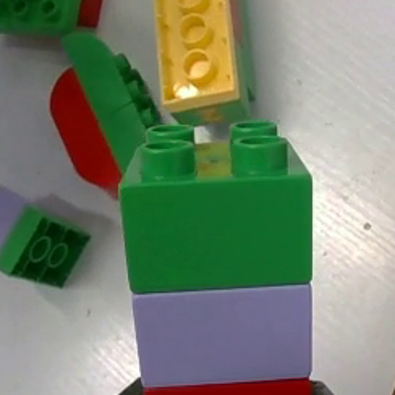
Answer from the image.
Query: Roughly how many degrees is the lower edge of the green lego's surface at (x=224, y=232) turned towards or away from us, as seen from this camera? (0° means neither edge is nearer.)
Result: 19° away
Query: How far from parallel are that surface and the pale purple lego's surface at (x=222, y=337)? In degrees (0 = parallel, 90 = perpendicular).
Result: 1°
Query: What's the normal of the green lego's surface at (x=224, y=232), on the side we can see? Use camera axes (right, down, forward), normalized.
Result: x=-0.01, y=0.28, z=-0.96
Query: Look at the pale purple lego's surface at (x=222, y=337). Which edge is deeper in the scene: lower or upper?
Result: Lower
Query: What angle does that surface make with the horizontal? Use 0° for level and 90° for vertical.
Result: 37°
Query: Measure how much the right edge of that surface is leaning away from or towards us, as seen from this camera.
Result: 0°
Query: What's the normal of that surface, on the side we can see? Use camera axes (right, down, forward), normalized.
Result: x=-0.03, y=0.29, z=-0.96
